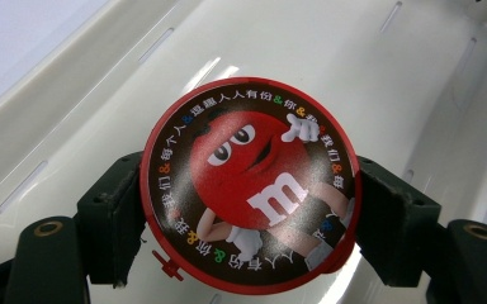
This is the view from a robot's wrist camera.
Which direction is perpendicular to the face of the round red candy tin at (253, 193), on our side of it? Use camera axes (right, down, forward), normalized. (0.15, -0.31, -0.94)
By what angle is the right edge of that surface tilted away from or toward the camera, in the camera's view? 11° away from the camera
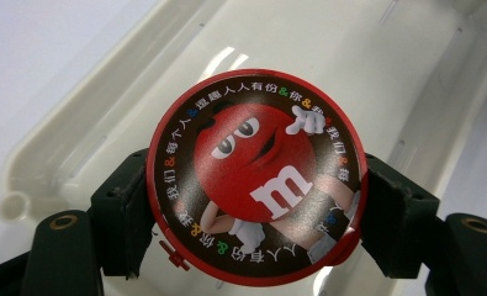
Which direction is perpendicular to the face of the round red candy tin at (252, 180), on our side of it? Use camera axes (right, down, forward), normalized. (0.07, -0.19, -0.98)
